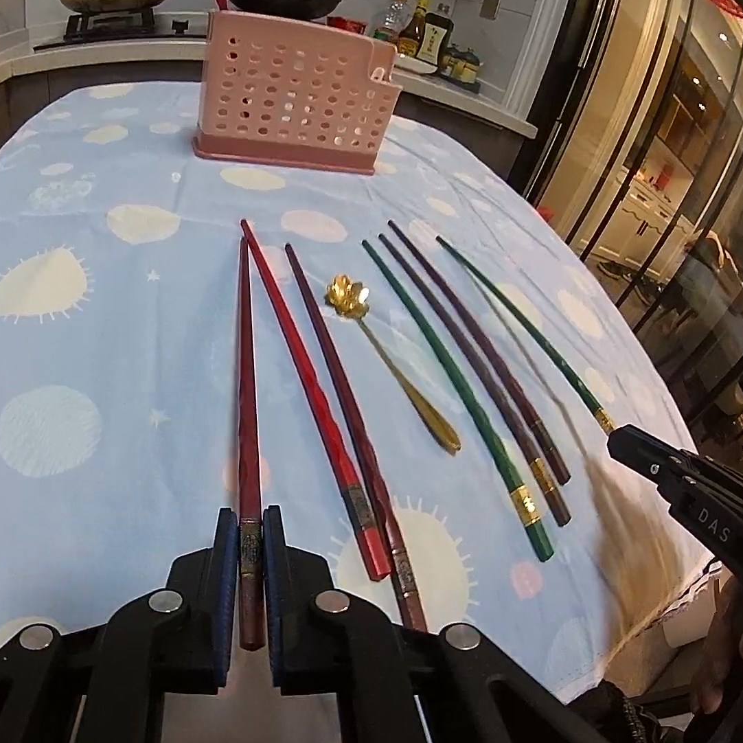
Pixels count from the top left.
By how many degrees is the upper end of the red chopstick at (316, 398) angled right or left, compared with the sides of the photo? 21 degrees left
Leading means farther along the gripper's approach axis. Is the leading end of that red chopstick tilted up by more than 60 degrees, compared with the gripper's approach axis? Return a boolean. false
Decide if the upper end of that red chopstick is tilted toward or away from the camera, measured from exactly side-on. away from the camera
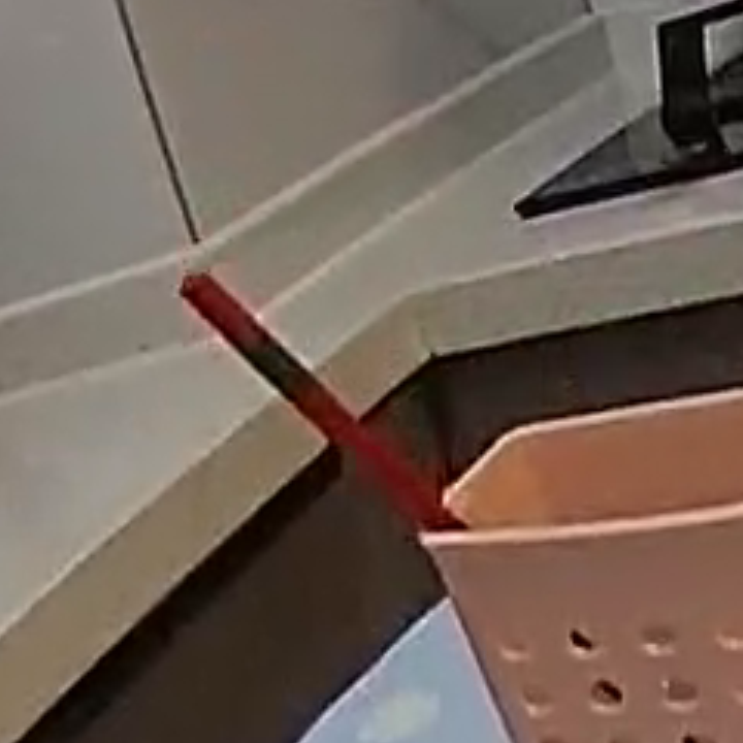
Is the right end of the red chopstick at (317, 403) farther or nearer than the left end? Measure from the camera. farther
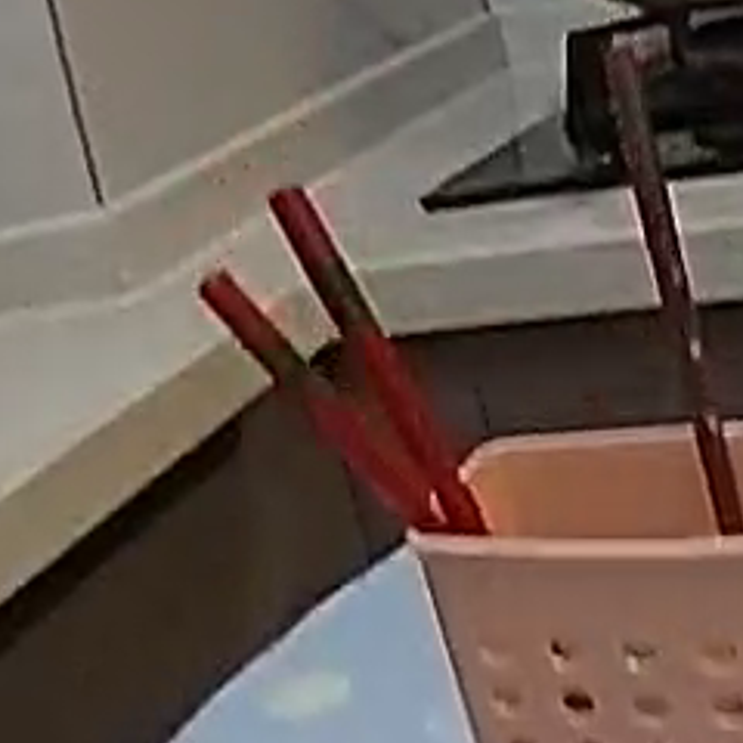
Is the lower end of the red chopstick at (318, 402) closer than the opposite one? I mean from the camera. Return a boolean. false
